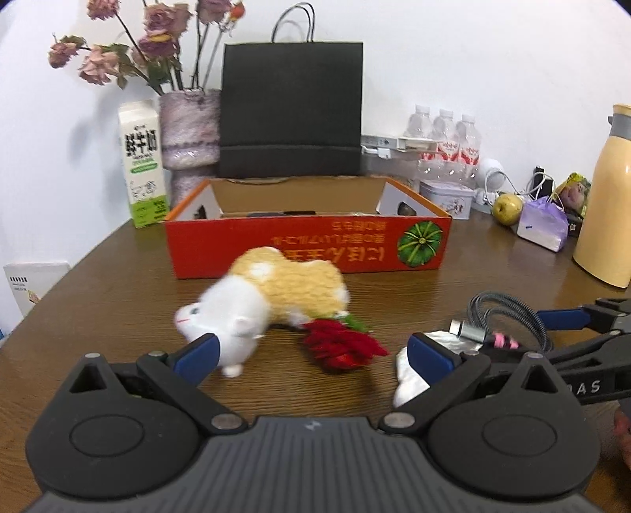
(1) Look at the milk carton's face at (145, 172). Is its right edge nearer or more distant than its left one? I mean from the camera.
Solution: More distant.
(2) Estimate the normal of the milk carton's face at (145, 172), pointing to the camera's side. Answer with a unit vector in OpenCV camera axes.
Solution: (0.65, 0.33, -0.68)
